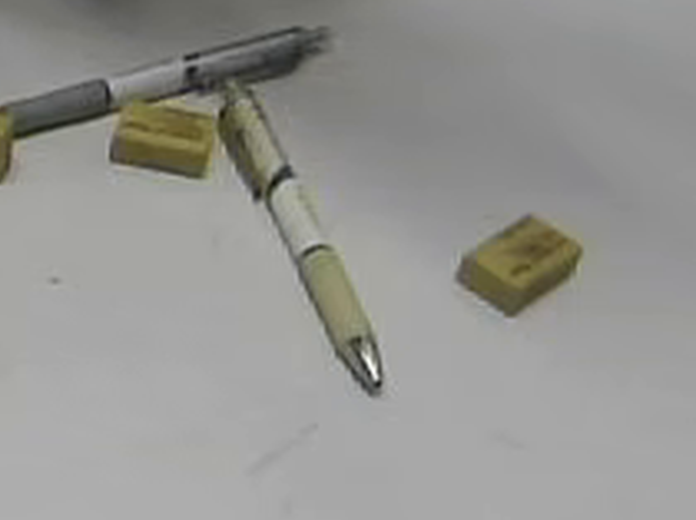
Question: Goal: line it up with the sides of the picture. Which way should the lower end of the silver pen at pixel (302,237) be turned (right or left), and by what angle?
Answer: Turn it 28° left.

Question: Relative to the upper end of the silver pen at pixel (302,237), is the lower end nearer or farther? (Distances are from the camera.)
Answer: Nearer.

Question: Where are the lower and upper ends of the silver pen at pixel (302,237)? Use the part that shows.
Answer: (383,390) and (224,86)

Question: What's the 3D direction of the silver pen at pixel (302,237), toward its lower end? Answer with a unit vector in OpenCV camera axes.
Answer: [0.36, 0.69, -0.63]

